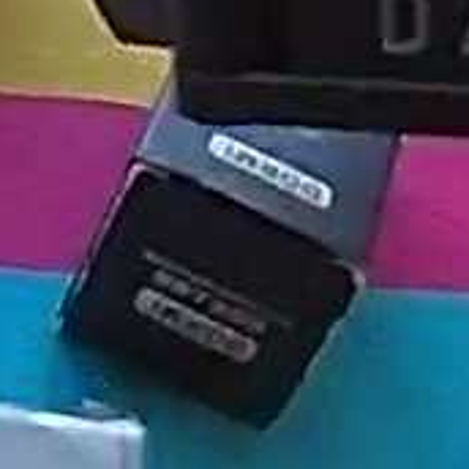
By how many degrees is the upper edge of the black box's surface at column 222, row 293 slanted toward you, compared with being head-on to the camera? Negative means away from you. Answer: 36
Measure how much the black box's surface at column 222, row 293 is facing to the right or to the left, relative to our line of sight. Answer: To the left by 18 deg.
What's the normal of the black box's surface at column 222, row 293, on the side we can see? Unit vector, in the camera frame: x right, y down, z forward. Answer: x=-0.25, y=0.54, z=-0.80
